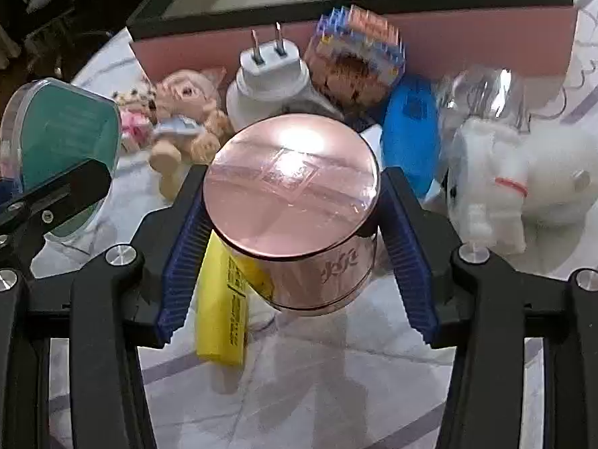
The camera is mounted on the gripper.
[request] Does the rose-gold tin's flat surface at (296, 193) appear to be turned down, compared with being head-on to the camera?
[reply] no
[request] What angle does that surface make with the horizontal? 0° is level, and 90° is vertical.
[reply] 7°
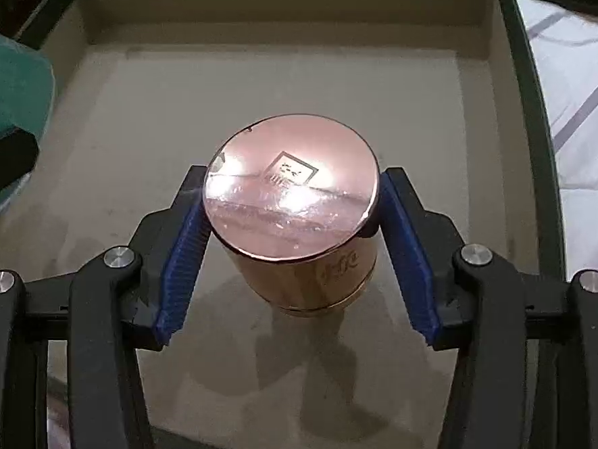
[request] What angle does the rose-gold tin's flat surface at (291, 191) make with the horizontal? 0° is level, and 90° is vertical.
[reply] 4°
